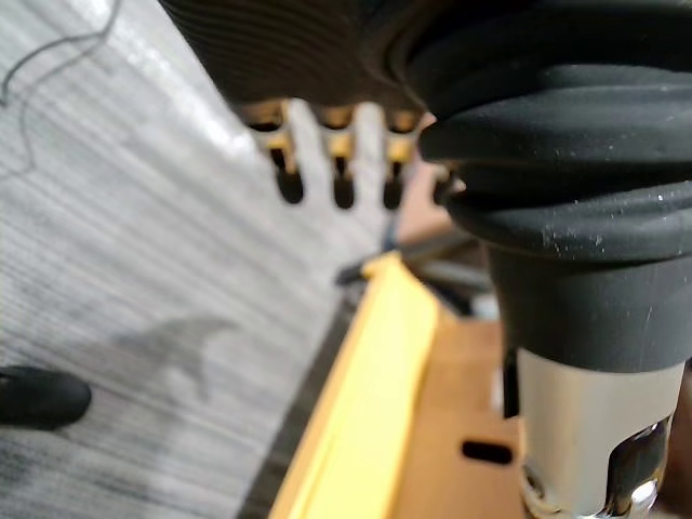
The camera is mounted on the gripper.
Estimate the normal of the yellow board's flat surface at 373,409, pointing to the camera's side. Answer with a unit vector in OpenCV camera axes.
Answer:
x=0.55, y=-0.28, z=-0.79
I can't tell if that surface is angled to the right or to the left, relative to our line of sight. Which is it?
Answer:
right
